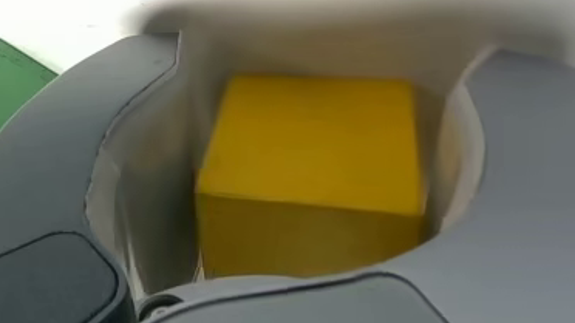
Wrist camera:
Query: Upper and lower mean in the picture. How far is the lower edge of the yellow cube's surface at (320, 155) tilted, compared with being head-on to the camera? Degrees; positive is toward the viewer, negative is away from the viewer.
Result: 48
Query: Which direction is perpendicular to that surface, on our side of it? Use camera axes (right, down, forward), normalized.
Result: (0.00, -0.74, -0.68)
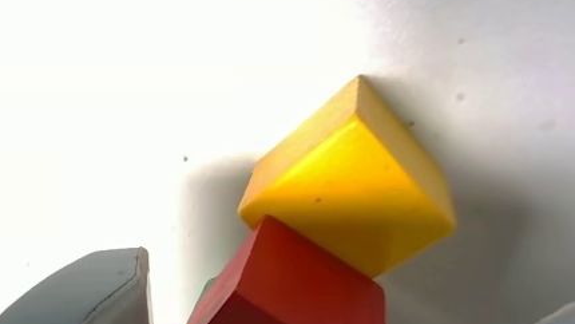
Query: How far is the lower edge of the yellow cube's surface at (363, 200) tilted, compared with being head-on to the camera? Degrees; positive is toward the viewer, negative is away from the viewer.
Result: -27
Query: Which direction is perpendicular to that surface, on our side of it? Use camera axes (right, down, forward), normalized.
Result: (-0.11, 0.39, -0.91)
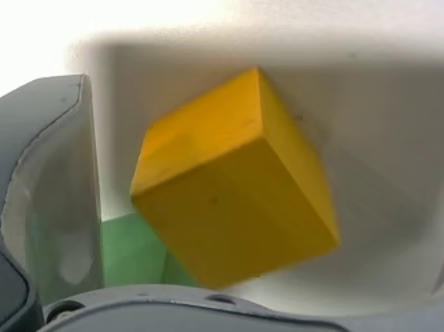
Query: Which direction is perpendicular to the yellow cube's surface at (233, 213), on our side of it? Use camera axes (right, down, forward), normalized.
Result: (-0.01, 0.53, -0.85)
